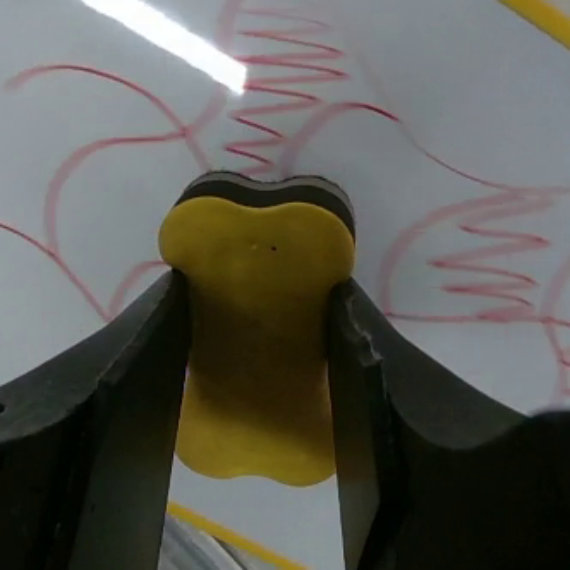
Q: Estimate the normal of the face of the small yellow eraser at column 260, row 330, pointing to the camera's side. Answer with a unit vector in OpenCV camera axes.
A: [-0.06, 0.52, -0.85]
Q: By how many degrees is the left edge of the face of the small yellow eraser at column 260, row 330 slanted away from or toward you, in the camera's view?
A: Away by 7°.
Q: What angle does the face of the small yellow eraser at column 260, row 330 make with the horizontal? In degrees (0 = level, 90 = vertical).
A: 22°.
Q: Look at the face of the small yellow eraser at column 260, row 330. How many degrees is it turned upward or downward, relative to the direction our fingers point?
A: Up by 25°.
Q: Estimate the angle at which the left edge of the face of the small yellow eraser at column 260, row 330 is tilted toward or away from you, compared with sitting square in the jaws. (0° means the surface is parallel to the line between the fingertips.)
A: Away by 3°.
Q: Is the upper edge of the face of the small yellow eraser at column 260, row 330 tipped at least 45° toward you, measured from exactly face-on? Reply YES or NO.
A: NO
